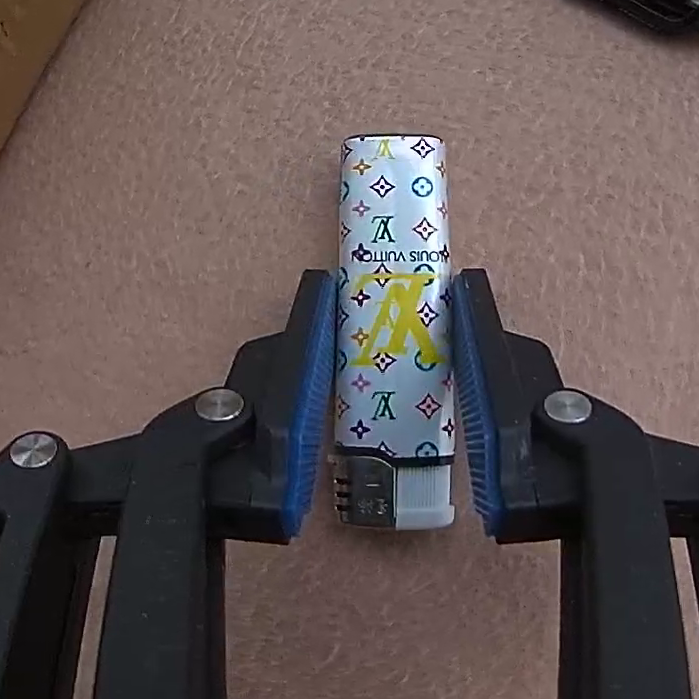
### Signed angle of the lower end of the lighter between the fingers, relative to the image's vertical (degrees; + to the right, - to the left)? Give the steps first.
Ends: lower [395, 529]; upper [391, 134]
Result: 1

